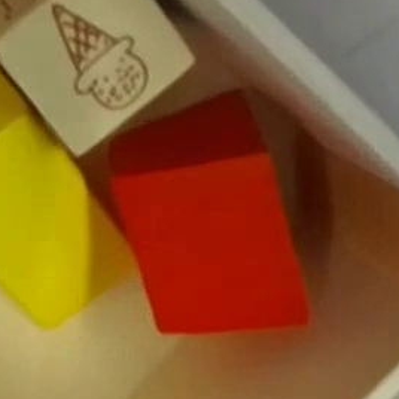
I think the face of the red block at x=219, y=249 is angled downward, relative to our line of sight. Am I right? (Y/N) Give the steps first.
Normal (right, down, forward): (0.12, 0.44, -0.89)
Result: Y

